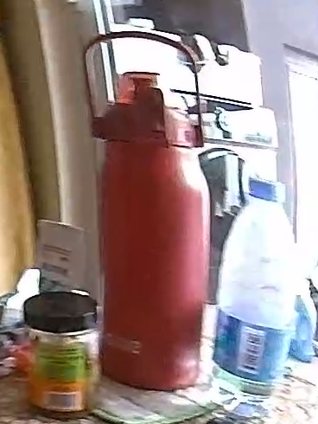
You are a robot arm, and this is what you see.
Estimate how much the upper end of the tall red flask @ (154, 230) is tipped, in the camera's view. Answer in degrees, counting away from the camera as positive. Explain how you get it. Ends: upper (136, 72); lower (154, 389)
Axis, lower to upper (right, down, forward): x=0.00, y=-1.00, z=-0.07
Result: -6
